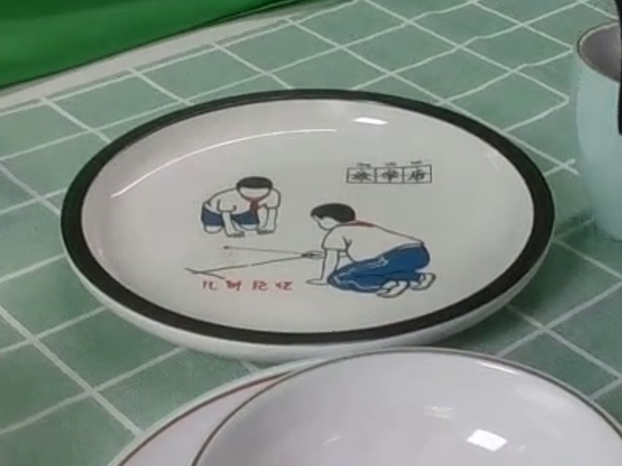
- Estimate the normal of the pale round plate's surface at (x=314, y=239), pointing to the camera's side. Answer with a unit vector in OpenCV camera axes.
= [-0.01, -0.83, -0.56]
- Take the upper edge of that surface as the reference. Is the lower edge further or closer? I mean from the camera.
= Closer.
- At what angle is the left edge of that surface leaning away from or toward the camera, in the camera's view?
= 1° away.
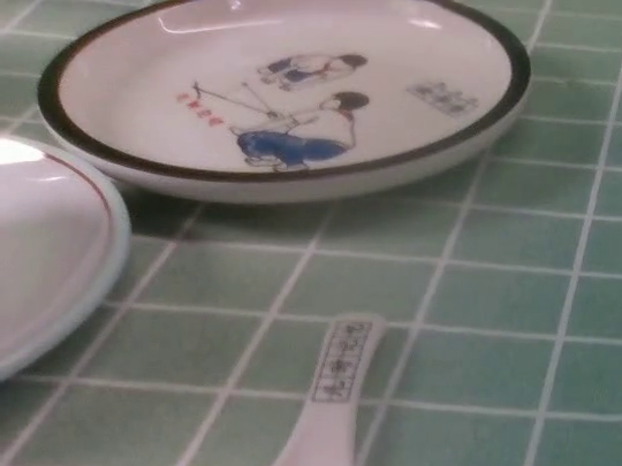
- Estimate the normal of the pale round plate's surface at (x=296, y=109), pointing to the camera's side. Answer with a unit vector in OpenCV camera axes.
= [-0.17, -0.83, -0.53]
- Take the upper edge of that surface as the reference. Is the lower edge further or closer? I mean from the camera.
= Closer.
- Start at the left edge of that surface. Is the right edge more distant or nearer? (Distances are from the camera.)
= Nearer.
